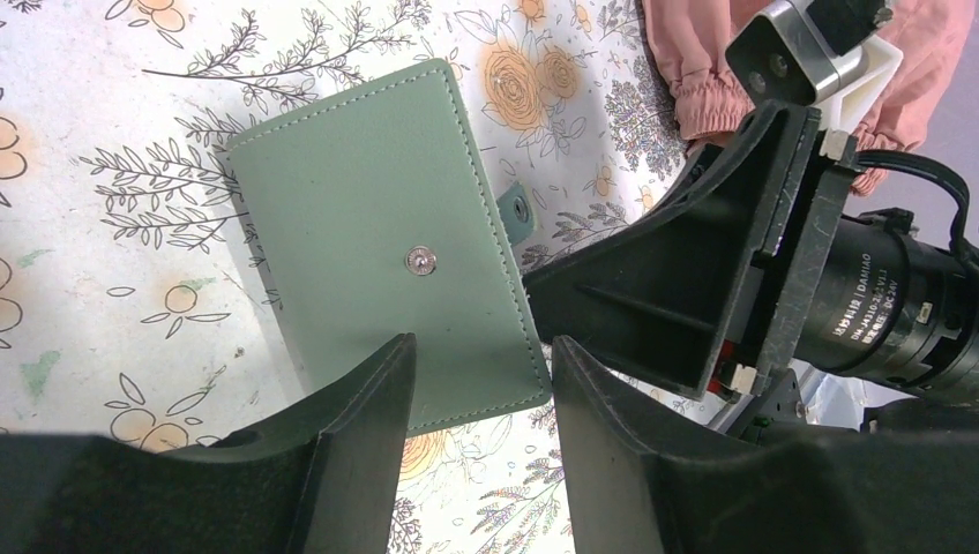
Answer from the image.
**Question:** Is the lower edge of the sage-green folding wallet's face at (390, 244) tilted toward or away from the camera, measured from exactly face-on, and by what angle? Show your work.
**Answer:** Normal (right, down, forward): (-0.14, 0.16, -0.98)
Result: away from the camera by 6 degrees

